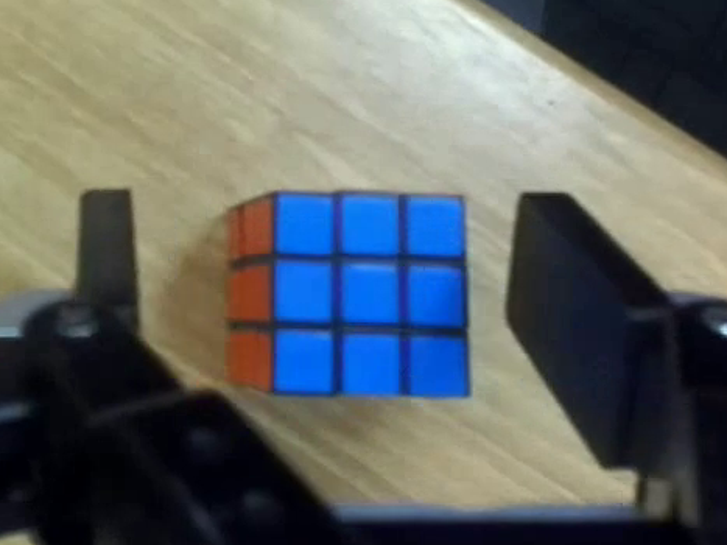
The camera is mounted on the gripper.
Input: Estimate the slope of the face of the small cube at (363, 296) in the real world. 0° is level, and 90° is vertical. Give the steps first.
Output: Normal (right, down, forward): (0.30, -0.11, -0.95)
Up: (0.28, -0.05, -0.96)
Result: 3 deg.
